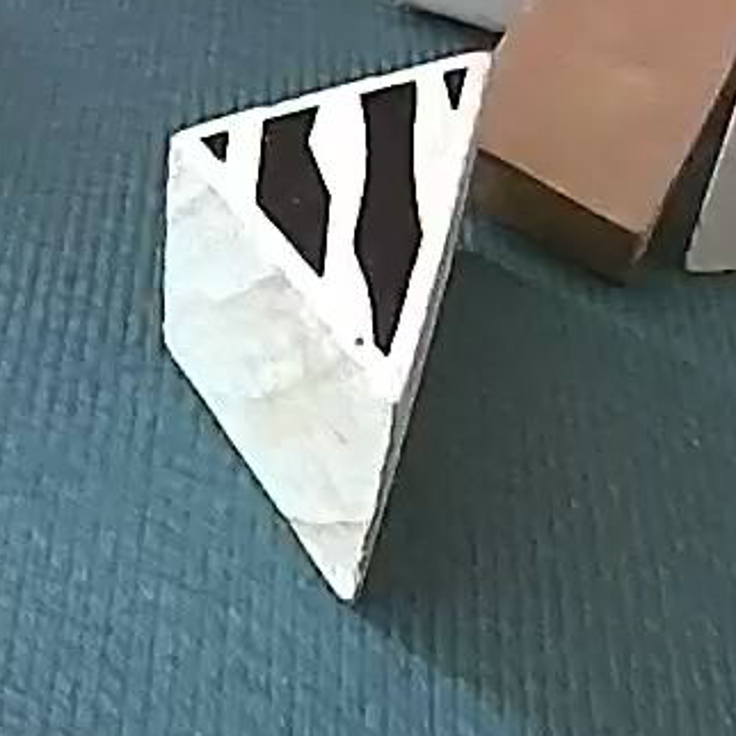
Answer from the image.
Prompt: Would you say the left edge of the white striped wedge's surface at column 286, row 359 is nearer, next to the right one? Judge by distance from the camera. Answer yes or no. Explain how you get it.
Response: Normal (right, down, forward): x=-0.81, y=0.29, z=-0.51
Result: no

